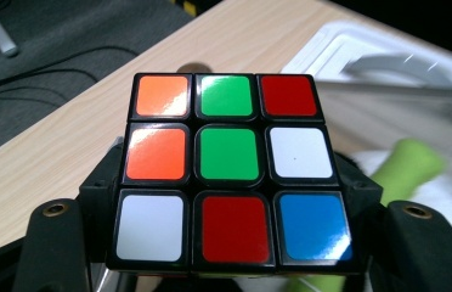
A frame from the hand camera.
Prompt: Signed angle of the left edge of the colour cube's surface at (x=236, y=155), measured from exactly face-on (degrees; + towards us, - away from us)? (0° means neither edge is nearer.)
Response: 8

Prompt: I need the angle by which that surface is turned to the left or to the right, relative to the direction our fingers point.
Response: Left by 2°

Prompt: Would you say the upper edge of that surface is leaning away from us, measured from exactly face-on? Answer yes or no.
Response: Yes

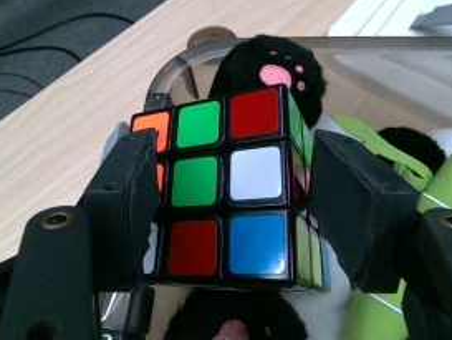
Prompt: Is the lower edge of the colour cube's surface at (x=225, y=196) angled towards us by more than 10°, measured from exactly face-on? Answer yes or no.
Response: Yes

